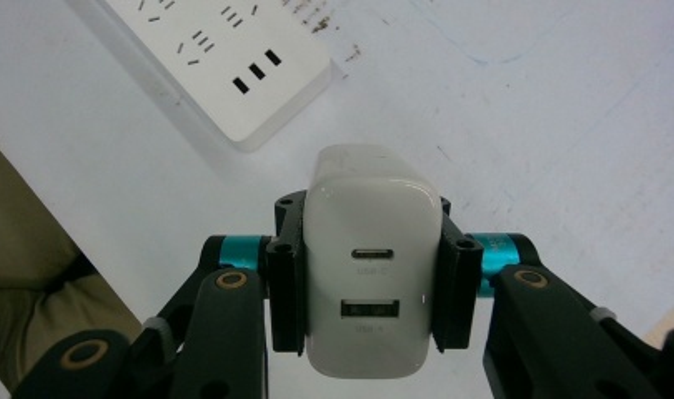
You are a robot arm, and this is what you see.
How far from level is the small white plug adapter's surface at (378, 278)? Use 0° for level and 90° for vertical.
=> 21 deg
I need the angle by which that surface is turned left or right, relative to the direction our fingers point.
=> 0 deg
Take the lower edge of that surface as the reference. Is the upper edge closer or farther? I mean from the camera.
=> closer
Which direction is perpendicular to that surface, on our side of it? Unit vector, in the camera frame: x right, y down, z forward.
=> [0.04, 0.27, -0.96]
